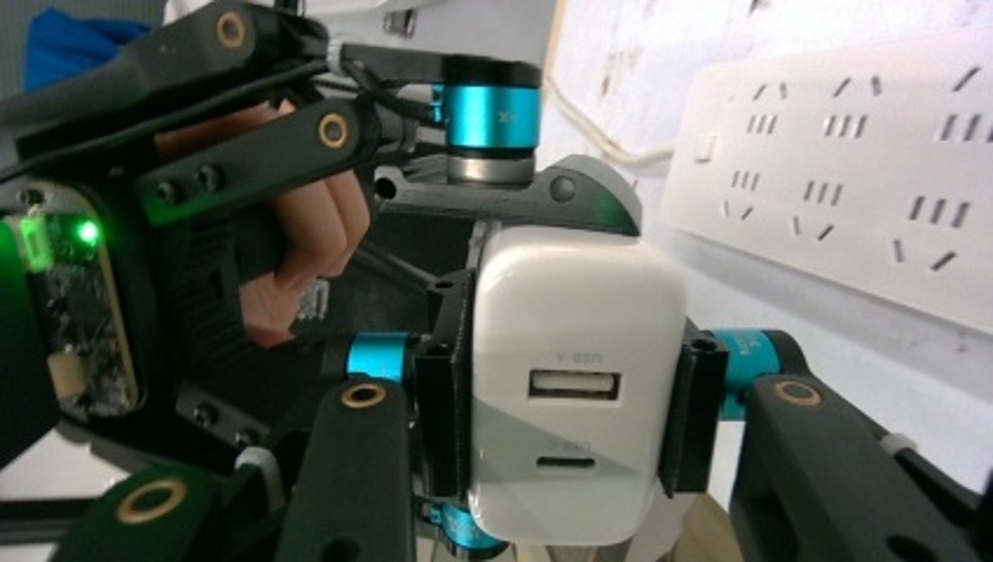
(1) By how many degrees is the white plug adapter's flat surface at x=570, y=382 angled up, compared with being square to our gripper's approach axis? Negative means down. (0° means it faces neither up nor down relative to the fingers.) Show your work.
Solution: Normal (right, down, forward): [-0.07, 0.37, -0.93]
Fingers: [-0.01, -0.31, 0.95]
Result: -4
